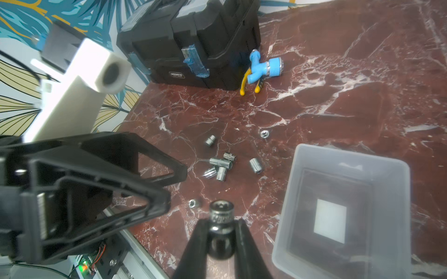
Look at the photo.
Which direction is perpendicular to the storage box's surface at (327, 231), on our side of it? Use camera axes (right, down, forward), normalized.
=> (-0.38, -0.46, -0.80)
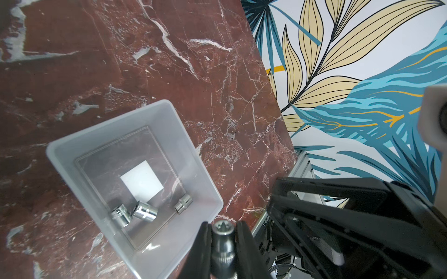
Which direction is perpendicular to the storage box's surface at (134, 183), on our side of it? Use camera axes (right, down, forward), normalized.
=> (0.66, -0.20, -0.72)
